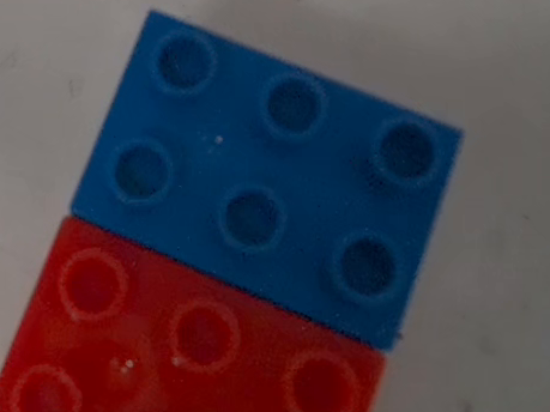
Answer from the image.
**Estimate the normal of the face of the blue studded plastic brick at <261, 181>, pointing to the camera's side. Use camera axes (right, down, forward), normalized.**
(0.20, -0.14, -0.97)

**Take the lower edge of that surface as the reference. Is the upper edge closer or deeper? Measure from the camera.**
deeper

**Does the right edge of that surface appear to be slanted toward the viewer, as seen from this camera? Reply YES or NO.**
NO

